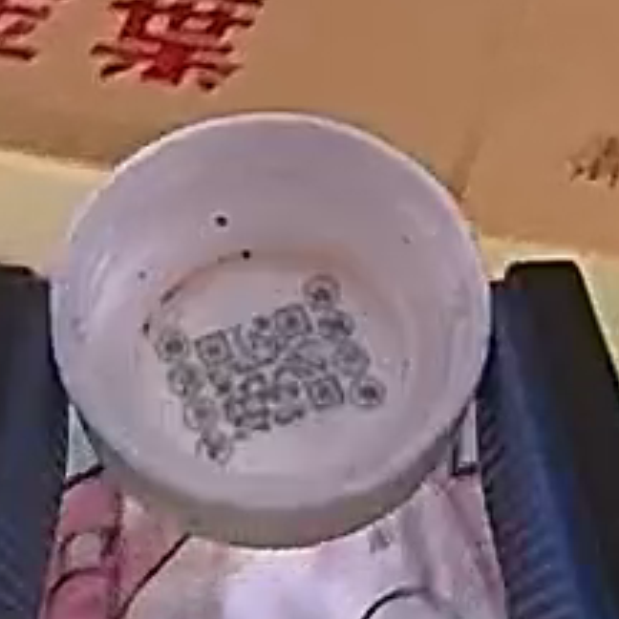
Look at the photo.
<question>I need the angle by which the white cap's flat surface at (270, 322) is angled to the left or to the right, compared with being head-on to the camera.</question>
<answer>6° to the left</answer>
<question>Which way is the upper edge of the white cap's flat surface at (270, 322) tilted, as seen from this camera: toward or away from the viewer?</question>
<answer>Away from the viewer</answer>
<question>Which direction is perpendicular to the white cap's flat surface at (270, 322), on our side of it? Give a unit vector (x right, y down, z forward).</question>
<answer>(-0.08, -0.34, -0.94)</answer>
